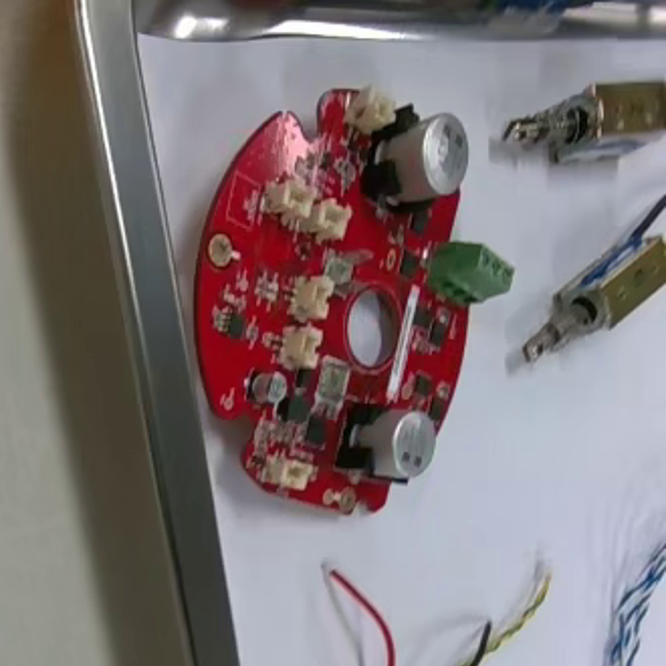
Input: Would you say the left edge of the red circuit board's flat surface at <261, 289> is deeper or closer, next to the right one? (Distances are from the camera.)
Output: Closer
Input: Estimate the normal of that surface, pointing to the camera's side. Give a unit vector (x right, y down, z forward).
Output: x=0.61, y=-0.06, z=-0.79
